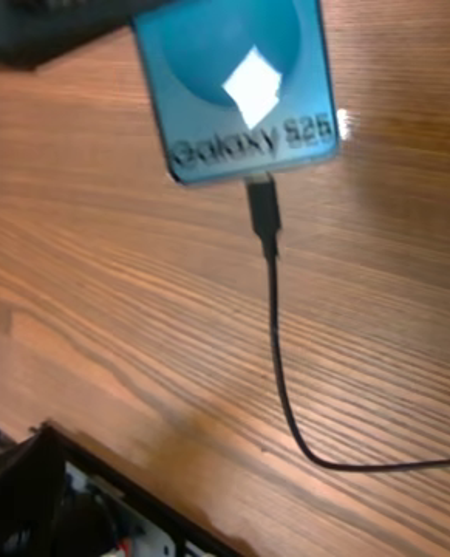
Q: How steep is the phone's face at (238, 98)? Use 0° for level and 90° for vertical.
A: 45 deg
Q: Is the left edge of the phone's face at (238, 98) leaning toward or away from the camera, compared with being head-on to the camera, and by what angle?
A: 4 deg toward the camera
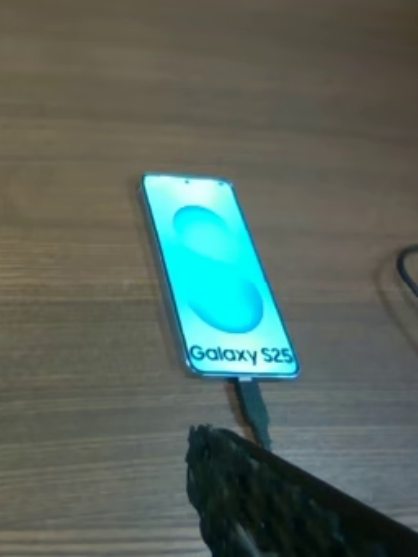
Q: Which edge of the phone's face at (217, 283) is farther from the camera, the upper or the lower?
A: the upper edge
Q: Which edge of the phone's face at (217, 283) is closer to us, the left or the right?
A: the left edge
